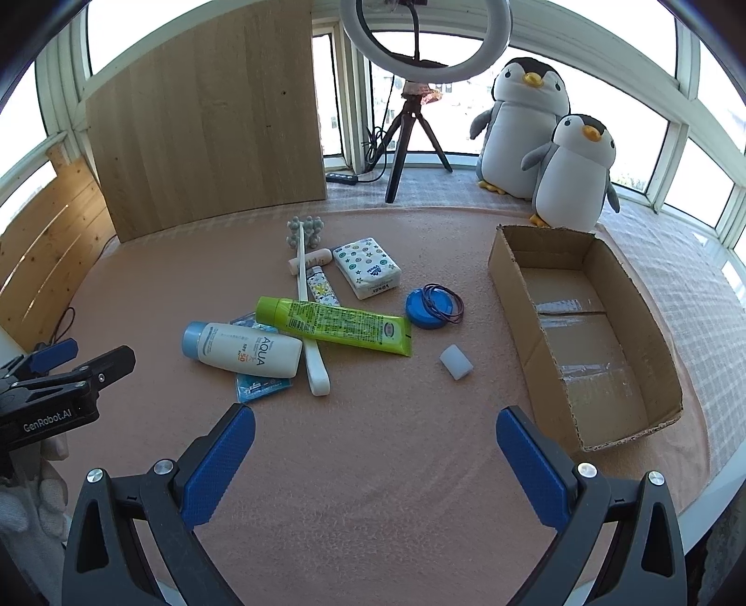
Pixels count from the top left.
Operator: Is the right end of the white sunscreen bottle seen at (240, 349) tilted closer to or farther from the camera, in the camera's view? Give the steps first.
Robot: Ends: right (299, 362); left (183, 335)
Axis, left to right (right, down, forward): (0.98, 0.13, -0.15)
Result: closer to the camera
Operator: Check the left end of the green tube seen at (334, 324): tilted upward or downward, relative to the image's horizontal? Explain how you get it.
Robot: Ends: left (255, 309); right (414, 340)
Result: upward
